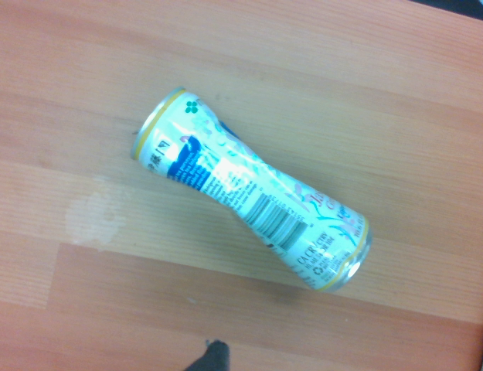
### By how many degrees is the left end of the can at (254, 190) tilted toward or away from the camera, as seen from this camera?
4° toward the camera

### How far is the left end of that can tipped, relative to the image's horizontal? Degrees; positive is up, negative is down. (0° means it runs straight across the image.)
36

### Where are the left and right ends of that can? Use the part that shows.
(150, 114) and (358, 268)

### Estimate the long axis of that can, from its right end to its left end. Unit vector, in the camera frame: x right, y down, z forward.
x=-0.80, y=-0.59, z=-0.04

